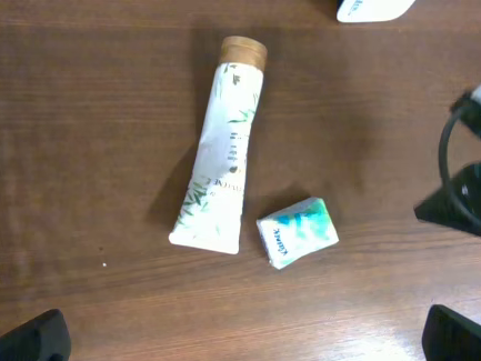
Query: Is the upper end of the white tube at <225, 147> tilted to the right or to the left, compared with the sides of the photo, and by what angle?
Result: right by 11°
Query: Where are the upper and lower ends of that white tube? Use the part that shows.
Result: <246, 38> and <205, 249>
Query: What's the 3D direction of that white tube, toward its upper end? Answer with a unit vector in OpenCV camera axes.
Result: (0.19, -0.98, 0.04)
